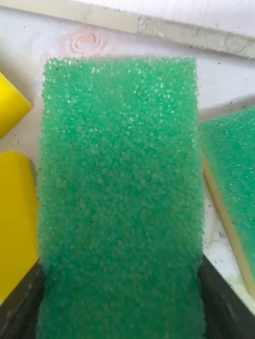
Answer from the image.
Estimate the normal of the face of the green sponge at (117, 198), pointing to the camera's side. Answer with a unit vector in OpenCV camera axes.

x=0.06, y=-0.11, z=-0.99

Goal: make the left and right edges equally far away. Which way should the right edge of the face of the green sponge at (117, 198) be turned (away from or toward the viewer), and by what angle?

turn it toward the viewer by 1 deg

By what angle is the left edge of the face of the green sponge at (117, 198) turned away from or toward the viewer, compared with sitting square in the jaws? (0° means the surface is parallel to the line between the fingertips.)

toward by 2 deg

